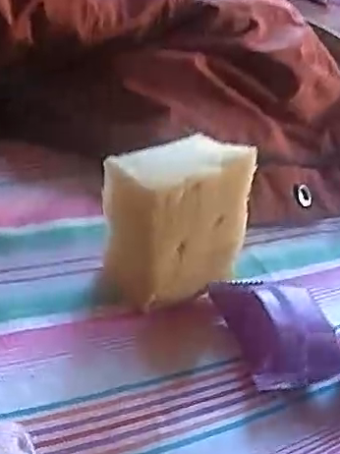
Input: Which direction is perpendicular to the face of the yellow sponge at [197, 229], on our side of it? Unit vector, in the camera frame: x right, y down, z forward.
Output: [0.60, 0.52, -0.61]
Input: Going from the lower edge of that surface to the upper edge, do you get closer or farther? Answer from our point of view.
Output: closer
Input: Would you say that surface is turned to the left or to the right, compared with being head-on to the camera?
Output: right
